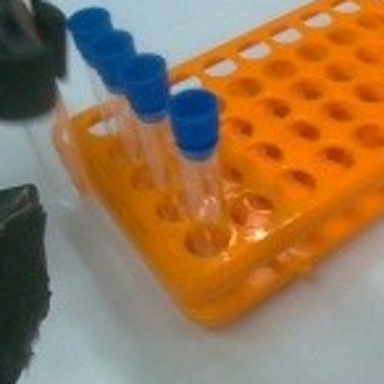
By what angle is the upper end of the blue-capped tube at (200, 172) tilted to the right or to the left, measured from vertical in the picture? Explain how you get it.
Ends: upper (189, 90); lower (211, 254)
Result: 8 degrees to the left.
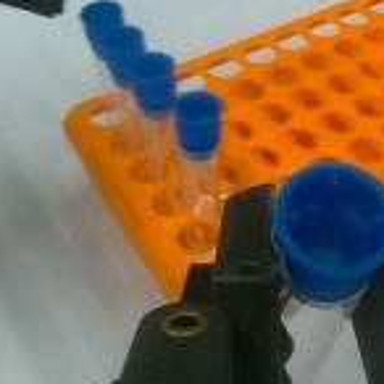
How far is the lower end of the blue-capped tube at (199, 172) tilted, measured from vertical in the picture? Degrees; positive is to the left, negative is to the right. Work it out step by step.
Ends: lower (202, 251); upper (196, 93)
Result: -2
